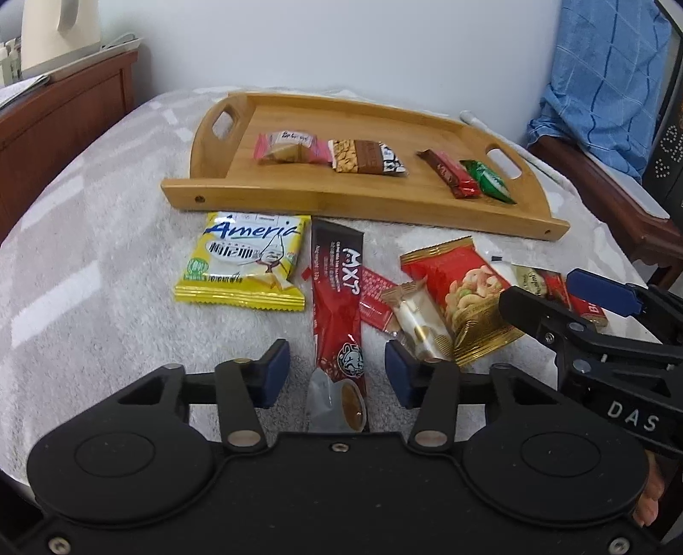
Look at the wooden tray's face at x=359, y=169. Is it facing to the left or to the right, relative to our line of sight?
right
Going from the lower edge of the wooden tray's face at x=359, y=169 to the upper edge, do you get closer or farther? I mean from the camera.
farther
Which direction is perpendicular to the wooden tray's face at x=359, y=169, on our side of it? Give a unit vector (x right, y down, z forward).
(0.16, -0.68, -0.72)
